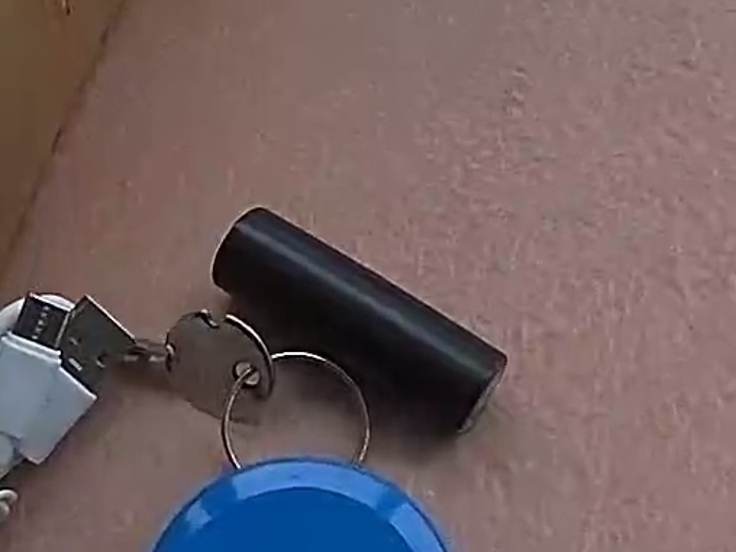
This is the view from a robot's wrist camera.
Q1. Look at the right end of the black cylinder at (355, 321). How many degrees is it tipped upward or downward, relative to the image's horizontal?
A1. 34 degrees downward

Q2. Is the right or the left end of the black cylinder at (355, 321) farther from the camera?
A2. The left end

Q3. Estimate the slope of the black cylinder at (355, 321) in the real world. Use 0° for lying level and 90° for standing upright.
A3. 2 degrees

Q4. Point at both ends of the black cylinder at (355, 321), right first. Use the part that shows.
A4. (482, 410) and (226, 234)

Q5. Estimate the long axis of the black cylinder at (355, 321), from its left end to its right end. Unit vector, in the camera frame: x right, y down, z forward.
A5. [0.81, 0.54, -0.24]

